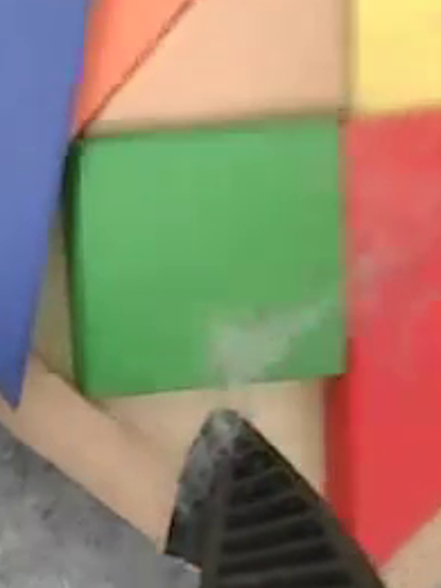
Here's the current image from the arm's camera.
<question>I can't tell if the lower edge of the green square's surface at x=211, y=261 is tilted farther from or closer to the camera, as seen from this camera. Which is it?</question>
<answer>farther</answer>
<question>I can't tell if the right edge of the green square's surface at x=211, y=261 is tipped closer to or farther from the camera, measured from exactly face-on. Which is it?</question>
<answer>farther</answer>
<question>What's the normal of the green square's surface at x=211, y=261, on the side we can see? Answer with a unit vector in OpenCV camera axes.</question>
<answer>x=0.33, y=0.21, z=-0.92</answer>
